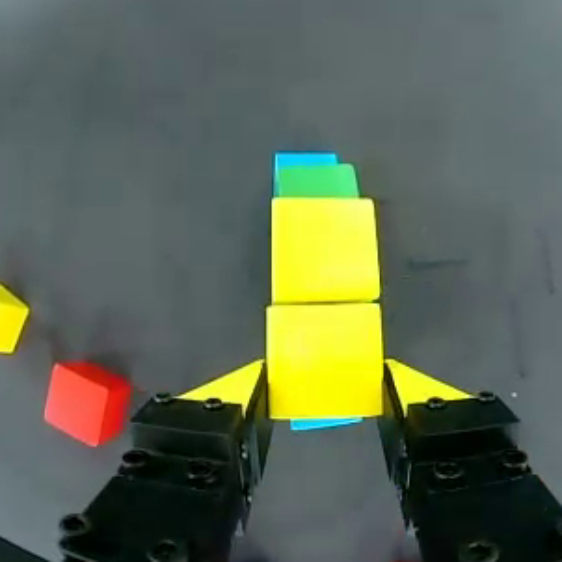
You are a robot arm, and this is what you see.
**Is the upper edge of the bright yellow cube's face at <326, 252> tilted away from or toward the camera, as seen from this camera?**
Away.

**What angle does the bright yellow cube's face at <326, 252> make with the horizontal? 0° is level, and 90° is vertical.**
5 deg.

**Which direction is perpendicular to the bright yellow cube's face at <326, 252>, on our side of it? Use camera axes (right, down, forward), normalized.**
[-0.10, -0.18, -0.98]

